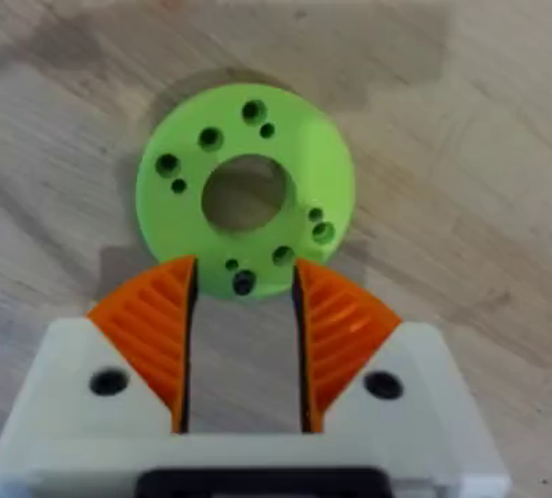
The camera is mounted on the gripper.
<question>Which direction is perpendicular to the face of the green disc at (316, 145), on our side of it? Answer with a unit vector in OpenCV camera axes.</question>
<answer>[0.19, 0.38, -0.91]</answer>
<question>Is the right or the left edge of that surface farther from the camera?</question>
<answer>the right edge</answer>
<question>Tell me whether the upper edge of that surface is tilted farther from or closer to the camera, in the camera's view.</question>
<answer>closer to the camera</answer>
